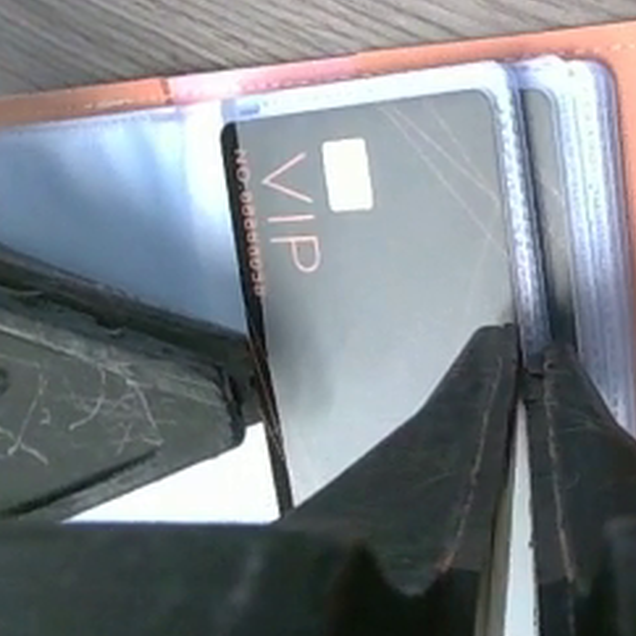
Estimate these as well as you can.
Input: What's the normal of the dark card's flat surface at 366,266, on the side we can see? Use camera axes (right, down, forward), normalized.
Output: (-0.61, 0.27, -0.74)
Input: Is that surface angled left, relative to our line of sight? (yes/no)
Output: Yes.
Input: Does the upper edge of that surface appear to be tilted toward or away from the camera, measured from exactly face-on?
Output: Toward.
